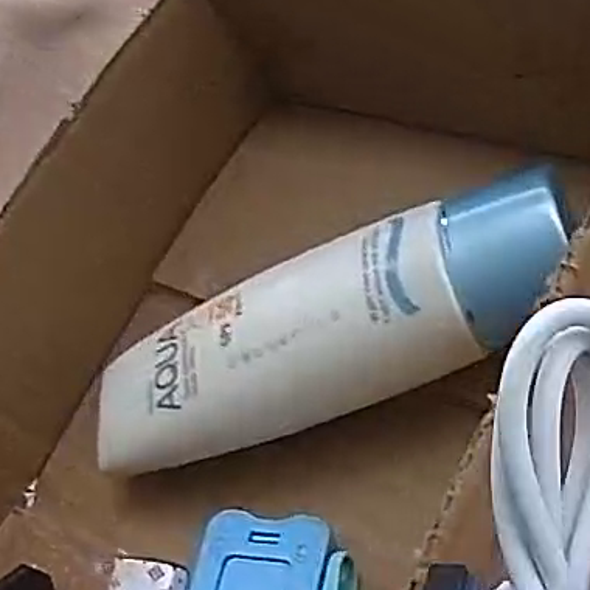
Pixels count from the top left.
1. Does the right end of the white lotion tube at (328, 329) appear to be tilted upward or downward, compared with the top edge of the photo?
up
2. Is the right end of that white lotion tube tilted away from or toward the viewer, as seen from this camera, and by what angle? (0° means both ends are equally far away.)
23 deg toward
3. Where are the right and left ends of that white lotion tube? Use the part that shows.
(572, 222) and (88, 442)
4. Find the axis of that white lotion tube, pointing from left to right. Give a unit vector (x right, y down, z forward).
(0.84, -0.39, -0.38)
